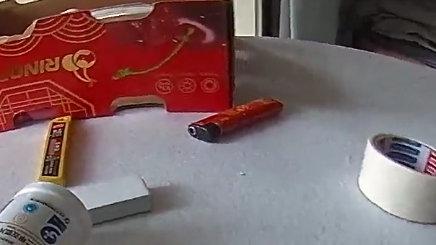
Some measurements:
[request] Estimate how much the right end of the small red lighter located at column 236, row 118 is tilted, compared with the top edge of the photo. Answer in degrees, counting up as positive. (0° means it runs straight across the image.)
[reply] 21
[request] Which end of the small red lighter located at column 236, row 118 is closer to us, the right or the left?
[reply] Left
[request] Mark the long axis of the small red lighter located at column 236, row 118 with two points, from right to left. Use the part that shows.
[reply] column 282, row 102 and column 191, row 136
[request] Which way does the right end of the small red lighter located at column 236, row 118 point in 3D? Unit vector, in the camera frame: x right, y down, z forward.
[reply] [0.68, -0.30, 0.67]
